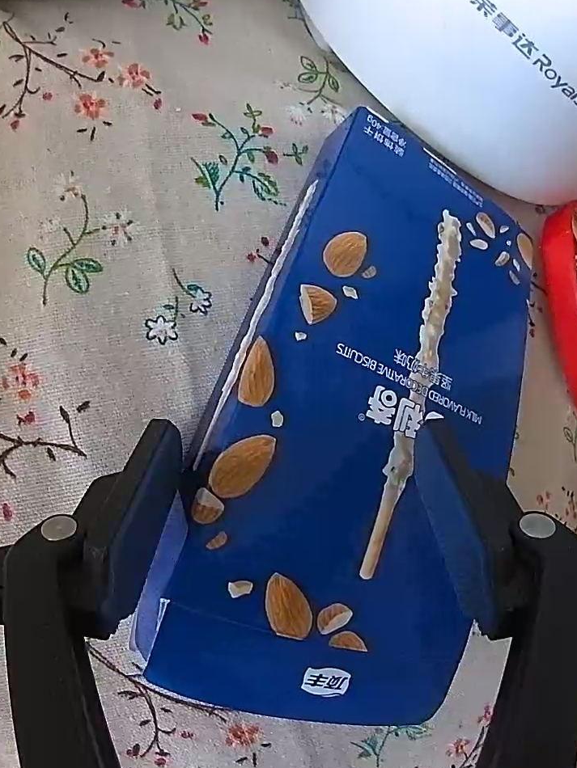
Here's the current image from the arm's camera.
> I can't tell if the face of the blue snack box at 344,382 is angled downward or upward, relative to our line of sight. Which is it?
Upward.
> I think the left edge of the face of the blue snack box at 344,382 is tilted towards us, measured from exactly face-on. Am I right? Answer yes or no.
Yes.
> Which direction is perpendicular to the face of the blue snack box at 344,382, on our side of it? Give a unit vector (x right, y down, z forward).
x=0.41, y=-0.15, z=-0.90
